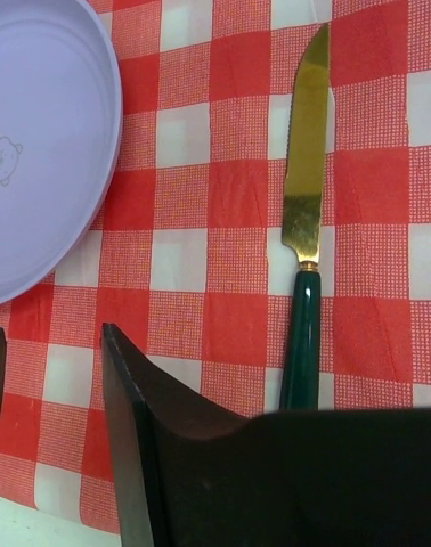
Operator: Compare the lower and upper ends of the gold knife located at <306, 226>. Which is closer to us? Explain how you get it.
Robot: Ends: upper <309, 27>; lower <301, 411>
Axis, lower to upper (right, down, forward): [0.04, -0.99, 0.16]
Result: Lower
